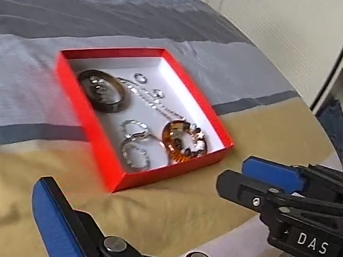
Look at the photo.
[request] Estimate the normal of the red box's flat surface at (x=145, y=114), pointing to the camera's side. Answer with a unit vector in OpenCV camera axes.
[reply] (0.48, -0.64, -0.59)
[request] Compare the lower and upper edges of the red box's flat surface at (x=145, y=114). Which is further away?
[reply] upper
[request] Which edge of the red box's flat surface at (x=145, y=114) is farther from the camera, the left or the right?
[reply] right
